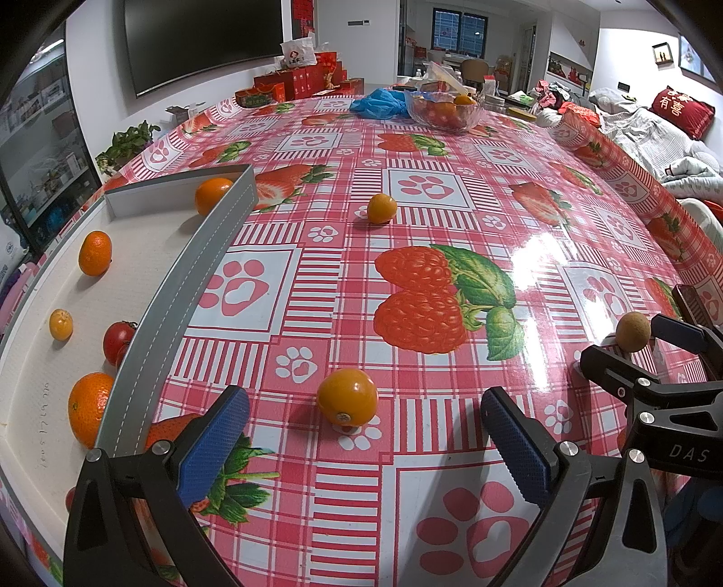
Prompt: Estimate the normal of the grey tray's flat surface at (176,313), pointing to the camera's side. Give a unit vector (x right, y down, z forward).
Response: (0.99, 0.13, 0.01)

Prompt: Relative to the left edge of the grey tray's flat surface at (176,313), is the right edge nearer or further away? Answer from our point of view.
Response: Further away

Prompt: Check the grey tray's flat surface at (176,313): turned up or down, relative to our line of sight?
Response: Down

